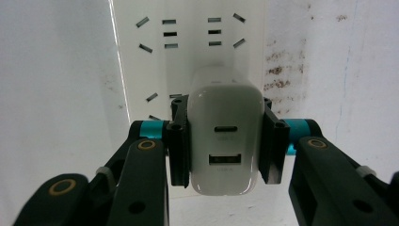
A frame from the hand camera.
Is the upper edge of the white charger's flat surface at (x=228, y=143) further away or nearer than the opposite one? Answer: nearer
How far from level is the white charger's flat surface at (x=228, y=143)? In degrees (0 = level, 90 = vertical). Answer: 5 deg
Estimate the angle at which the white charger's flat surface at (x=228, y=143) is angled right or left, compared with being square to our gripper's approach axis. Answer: right by 2 deg
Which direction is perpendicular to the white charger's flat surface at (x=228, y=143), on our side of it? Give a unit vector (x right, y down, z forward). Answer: x=0.03, y=0.31, z=-0.95
